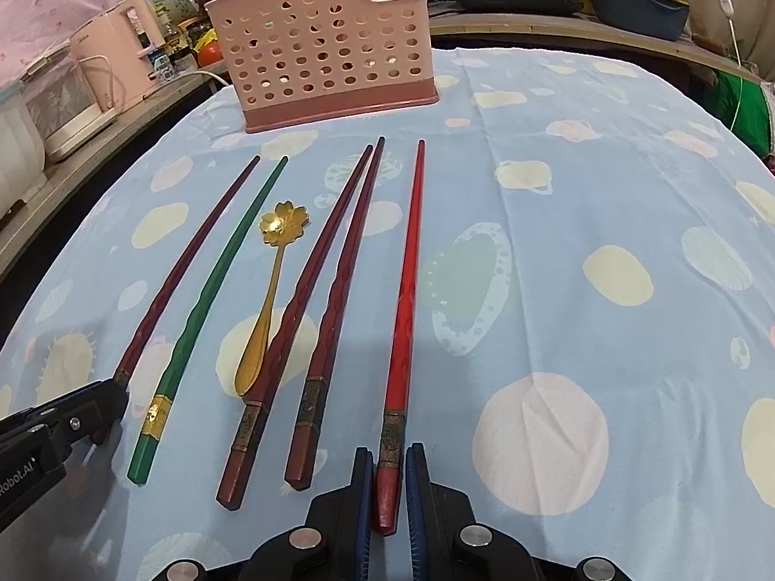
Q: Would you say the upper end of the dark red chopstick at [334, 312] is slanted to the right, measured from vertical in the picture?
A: yep
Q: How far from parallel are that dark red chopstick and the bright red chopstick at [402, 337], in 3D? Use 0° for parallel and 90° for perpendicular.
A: 0 degrees
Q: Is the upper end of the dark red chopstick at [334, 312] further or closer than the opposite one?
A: further
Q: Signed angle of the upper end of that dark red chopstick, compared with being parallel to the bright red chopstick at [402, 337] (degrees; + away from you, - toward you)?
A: 0
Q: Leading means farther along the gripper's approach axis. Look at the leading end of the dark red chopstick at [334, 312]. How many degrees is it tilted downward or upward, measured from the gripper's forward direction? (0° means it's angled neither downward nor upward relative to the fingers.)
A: 42 degrees upward
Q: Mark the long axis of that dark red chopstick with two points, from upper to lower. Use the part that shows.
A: [382, 137] and [294, 489]
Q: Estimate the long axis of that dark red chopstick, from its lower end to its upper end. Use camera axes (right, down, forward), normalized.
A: [0.11, -0.72, 0.68]
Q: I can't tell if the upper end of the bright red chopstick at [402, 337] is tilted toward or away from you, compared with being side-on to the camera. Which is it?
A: away from me
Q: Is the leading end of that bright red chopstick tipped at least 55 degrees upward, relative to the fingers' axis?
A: nope
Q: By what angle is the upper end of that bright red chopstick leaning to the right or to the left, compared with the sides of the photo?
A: 6 degrees to the right
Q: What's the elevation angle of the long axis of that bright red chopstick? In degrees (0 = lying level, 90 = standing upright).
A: 0 degrees
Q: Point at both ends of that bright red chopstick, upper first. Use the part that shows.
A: [422, 139] and [381, 535]
